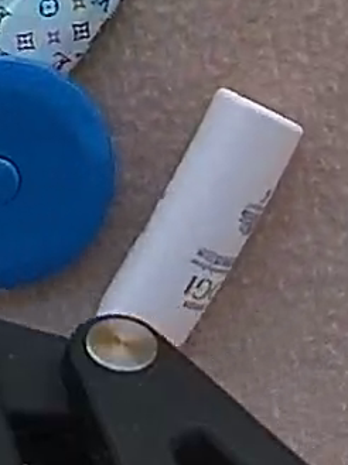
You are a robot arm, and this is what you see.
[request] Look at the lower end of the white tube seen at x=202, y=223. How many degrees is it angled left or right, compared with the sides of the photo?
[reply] 30° left
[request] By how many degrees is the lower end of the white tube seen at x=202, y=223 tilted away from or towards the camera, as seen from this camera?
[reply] 7° away
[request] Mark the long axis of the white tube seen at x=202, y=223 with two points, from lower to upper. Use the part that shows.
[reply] x=131, y=335 and x=265, y=106
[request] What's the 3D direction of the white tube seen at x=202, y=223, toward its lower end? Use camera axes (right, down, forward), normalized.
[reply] x=-0.50, y=0.86, z=0.14
